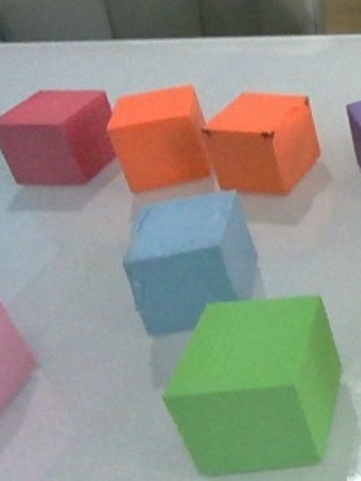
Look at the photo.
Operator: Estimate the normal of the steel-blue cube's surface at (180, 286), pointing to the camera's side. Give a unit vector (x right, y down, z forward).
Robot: x=-0.11, y=0.62, z=-0.78
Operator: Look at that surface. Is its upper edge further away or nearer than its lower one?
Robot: nearer
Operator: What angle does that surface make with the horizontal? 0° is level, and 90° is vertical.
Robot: 89 deg
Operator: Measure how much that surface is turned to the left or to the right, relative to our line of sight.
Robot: 8 deg to the left
